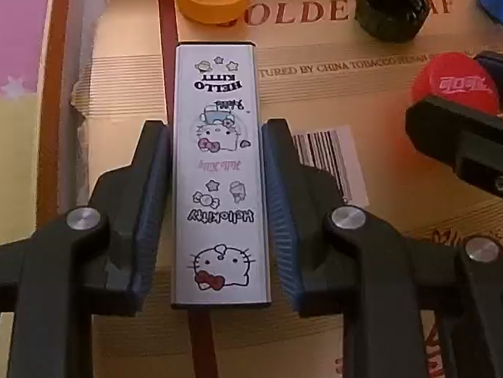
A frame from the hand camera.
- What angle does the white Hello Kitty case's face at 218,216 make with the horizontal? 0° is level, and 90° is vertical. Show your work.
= Normal (right, down, forward): (0.08, -0.17, -0.98)
Up: (0.13, -0.29, -0.95)
Result: 8°
